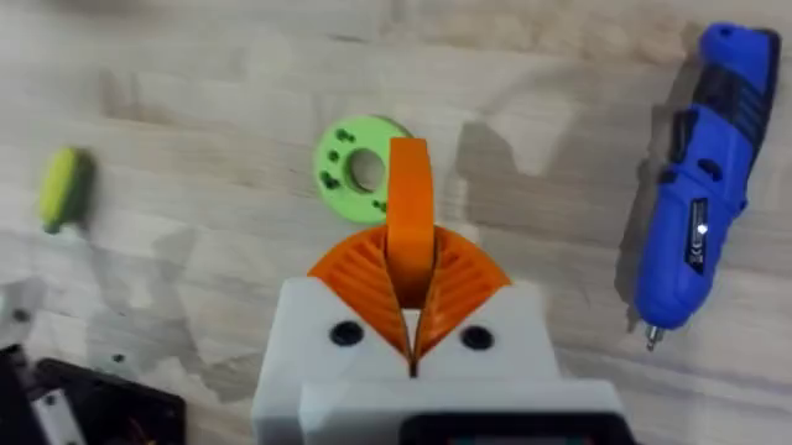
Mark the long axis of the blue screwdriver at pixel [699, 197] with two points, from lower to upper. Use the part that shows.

[650, 350] and [756, 23]

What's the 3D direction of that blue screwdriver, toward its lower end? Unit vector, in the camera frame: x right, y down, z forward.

x=-0.20, y=0.96, z=0.19

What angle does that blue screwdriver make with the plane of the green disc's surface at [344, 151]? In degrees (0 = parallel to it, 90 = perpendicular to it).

4°

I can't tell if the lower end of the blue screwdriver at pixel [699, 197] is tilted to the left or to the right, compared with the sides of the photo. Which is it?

left

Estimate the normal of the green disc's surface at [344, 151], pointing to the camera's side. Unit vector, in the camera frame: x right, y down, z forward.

x=-0.26, y=0.20, z=-0.95

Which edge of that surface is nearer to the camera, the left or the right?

right

